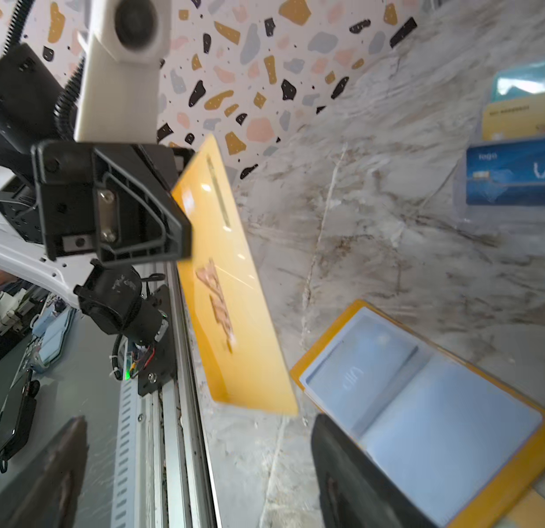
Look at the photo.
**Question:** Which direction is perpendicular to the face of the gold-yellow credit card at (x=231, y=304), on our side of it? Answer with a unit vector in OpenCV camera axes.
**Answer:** (-0.73, 0.14, -0.67)

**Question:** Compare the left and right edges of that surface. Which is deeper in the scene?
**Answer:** left

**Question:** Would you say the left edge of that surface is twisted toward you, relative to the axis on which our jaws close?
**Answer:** no

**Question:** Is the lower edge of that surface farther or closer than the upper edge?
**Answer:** farther

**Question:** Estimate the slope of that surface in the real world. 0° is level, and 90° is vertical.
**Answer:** 46 degrees

